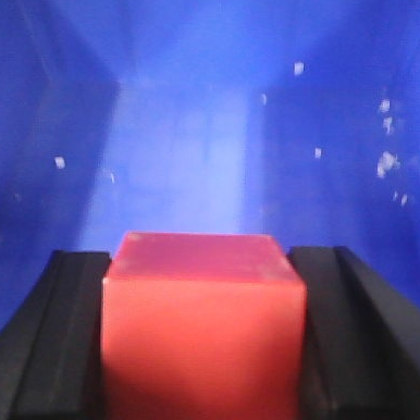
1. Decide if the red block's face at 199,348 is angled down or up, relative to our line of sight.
down
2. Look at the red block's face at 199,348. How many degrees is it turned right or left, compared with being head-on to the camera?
3° right
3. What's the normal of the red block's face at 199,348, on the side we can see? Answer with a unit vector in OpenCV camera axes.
(0.07, 0.18, -0.98)
